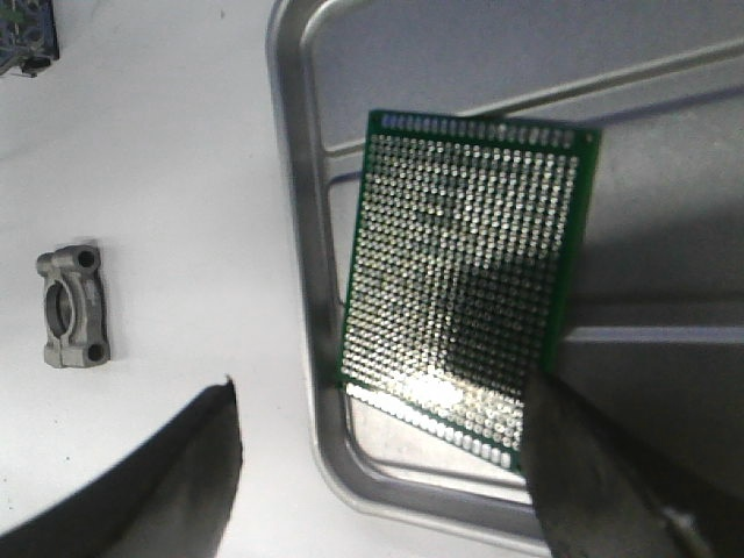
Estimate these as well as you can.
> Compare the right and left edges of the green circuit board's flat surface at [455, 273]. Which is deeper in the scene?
The left edge.
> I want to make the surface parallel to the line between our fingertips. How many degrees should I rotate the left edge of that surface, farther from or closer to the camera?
Turn it 37° closer to the camera.
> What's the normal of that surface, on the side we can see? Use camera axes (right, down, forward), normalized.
(-0.61, 0.10, -0.79)
